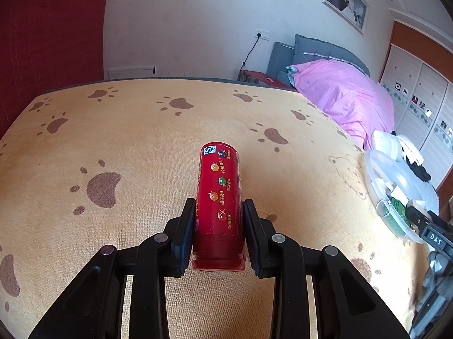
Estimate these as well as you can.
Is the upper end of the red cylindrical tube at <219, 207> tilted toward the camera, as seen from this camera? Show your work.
Ends: upper <218, 142>; lower <220, 271>
Axis, lower to upper (right, down, forward): (-0.03, -0.82, 0.57)
Result: no

